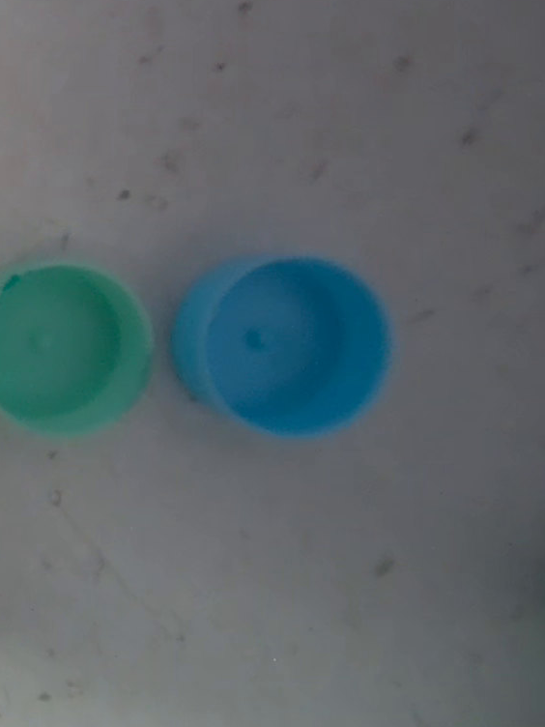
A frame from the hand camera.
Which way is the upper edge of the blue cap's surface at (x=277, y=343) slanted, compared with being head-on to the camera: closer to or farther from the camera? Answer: Closer to the camera
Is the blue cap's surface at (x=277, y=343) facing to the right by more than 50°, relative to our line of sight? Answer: No
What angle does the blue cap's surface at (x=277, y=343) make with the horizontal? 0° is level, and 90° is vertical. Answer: 7°
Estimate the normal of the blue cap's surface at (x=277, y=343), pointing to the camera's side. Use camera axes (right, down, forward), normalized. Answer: (0.50, 0.17, -0.85)
